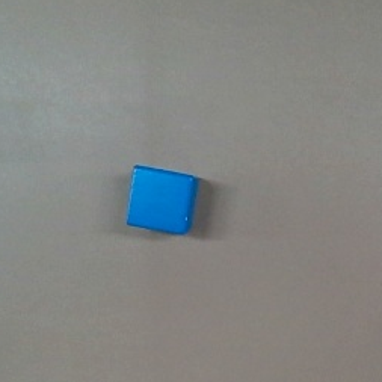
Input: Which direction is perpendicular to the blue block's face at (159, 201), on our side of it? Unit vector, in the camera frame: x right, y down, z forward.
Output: [-0.14, 0.01, -0.99]
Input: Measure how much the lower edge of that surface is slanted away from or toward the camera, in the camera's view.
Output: 2 degrees away
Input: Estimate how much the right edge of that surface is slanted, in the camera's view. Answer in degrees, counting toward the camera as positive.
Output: 11
